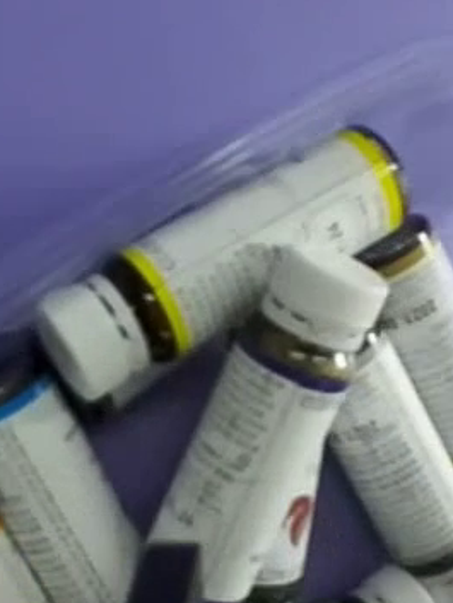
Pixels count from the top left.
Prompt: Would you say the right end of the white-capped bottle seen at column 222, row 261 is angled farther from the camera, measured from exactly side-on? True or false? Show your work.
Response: Ends: right column 390, row 152; left column 55, row 369
Axis, left to right (right, down, forward): (0.80, -0.53, 0.29)
Result: true

